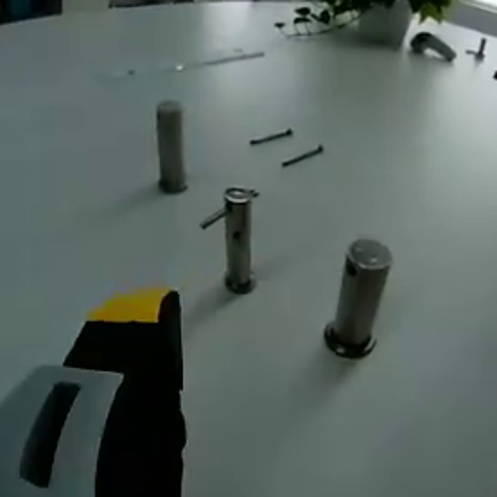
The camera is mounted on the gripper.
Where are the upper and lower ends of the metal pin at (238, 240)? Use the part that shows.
(238, 187) and (240, 293)

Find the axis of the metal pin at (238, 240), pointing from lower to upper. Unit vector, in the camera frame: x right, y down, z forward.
x=0.02, y=-0.73, z=-0.69

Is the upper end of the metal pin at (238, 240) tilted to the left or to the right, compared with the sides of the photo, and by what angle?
to the left by 1°

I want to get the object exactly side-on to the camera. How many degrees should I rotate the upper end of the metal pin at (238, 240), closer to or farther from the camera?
turn it farther from the camera by 43°

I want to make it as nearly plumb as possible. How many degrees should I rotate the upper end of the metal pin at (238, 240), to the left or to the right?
0°

